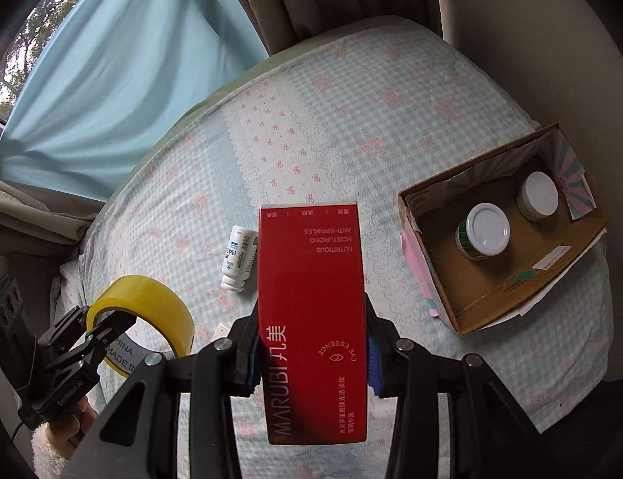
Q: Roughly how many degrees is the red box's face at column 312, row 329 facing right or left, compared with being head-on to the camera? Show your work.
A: Normal (right, down, forward): (-0.02, -0.24, -0.97)
Result: 1 deg left
